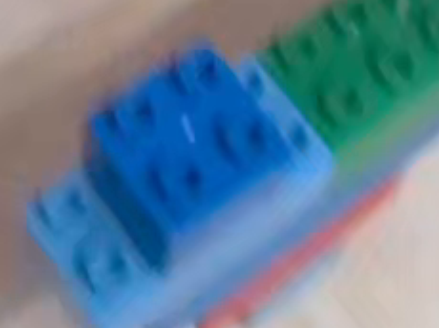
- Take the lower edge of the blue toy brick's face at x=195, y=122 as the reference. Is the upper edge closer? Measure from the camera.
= no
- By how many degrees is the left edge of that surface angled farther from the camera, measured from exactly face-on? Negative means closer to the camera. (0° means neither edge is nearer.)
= -2
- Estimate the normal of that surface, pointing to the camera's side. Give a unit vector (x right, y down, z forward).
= (0.05, -0.43, -0.90)
